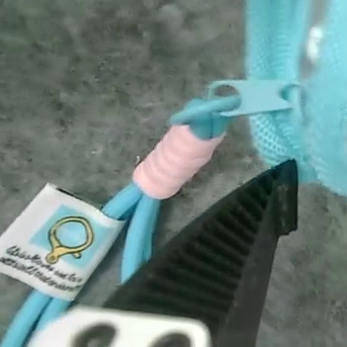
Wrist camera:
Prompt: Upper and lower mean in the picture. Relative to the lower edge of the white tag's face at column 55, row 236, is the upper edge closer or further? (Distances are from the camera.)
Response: closer

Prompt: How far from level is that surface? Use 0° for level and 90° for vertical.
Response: 3°

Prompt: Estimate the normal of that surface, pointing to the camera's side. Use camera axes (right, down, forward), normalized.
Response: x=0.07, y=0.08, z=-0.99

